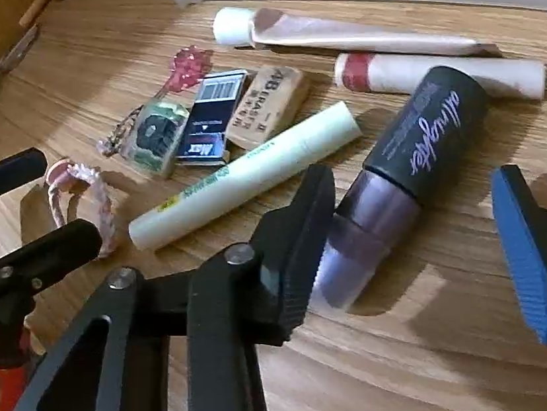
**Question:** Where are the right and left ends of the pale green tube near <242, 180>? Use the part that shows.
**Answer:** <353, 116> and <132, 243>

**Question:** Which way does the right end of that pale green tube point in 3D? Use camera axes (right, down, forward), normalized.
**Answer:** (0.84, -0.49, -0.23)

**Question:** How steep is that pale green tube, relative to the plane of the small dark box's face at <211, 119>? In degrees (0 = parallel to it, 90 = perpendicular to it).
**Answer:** 0°.

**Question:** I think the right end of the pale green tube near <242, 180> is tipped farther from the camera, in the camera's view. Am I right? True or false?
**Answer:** False.

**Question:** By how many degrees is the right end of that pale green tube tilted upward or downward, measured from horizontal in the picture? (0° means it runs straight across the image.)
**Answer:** Up by 30°.

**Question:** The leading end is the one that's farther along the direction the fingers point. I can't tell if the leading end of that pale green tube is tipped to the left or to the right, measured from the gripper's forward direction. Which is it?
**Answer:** Right.

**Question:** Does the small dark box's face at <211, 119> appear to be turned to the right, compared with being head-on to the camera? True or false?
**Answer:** False.

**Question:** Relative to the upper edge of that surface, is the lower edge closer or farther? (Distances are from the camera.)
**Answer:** Closer.

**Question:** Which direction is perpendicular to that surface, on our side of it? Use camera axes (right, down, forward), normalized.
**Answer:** (-0.44, -0.37, -0.82)

